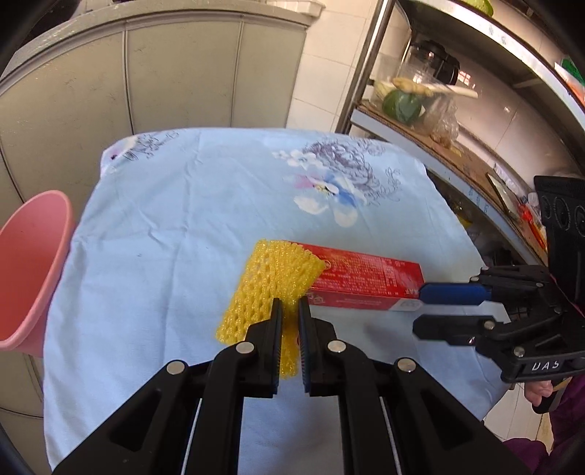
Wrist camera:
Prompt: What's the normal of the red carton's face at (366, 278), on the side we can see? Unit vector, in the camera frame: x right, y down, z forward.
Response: x=0.19, y=-0.65, z=-0.74

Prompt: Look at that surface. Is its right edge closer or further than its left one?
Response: Further.

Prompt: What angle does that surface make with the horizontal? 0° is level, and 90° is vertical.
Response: 1°.

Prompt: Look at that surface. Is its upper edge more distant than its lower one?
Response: Yes.

